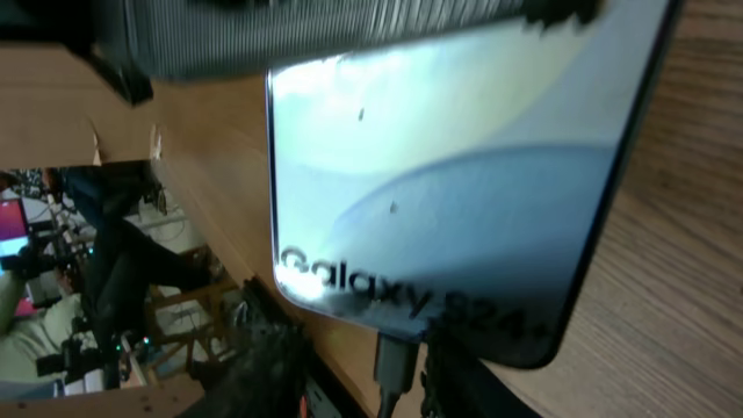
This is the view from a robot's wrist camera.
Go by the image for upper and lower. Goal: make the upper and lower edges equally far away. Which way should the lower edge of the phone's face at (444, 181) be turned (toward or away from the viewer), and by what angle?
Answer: Turn it toward the viewer by 17°.
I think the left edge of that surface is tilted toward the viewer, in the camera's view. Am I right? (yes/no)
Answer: No.
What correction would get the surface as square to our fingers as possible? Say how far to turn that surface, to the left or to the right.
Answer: Turn it right by 19°.
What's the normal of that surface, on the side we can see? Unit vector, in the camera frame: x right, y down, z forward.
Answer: [-0.32, 0.36, -0.88]
